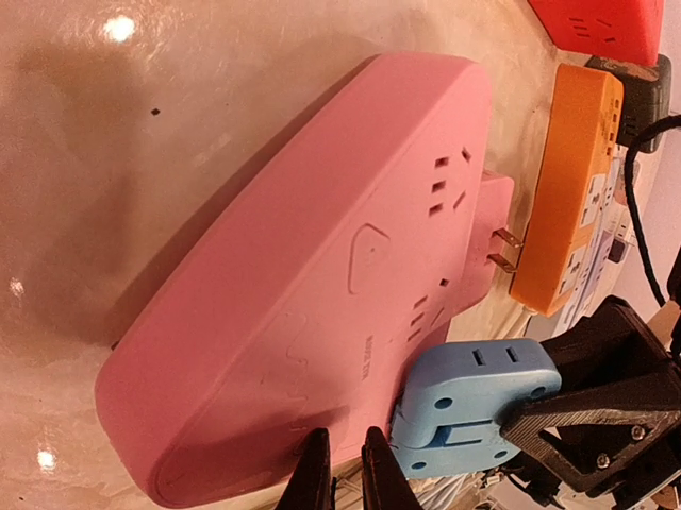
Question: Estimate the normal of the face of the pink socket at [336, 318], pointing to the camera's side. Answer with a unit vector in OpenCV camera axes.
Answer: [0.72, 0.34, -0.61]

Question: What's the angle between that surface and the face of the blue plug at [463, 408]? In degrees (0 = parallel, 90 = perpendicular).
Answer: 45 degrees

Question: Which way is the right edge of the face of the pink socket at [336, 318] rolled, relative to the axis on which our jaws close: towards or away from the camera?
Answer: away

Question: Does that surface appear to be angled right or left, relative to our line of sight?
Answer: right

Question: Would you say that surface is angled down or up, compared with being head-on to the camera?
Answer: down

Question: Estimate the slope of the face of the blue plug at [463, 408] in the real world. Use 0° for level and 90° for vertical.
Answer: 35 degrees

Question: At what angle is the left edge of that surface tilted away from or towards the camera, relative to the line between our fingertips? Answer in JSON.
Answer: {"direction": "towards", "degrees": 1}

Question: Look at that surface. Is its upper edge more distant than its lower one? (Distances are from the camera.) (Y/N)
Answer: N

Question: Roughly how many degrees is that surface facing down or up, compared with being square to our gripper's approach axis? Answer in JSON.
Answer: {"direction": "down", "degrees": 1}

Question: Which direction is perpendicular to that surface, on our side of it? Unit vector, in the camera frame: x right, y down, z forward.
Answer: [0.02, 0.46, -0.89]

